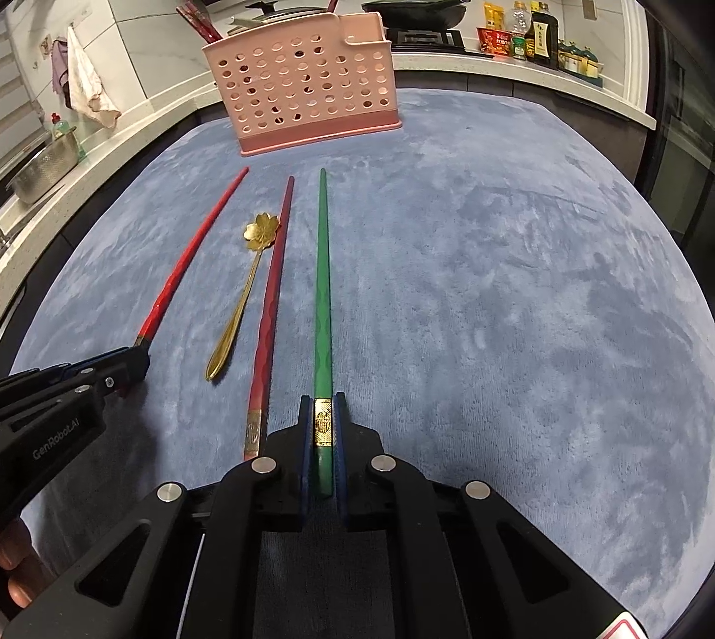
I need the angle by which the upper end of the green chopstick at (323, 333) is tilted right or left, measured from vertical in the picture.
0°

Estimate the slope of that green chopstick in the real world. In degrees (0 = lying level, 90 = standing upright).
2°

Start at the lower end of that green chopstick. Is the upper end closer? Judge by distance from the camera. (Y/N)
N

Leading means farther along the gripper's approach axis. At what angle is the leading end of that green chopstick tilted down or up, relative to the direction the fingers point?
40° up

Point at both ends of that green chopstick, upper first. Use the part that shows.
(323, 168) and (322, 497)

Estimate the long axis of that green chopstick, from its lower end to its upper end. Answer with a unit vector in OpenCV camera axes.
(-0.06, -0.79, 0.60)

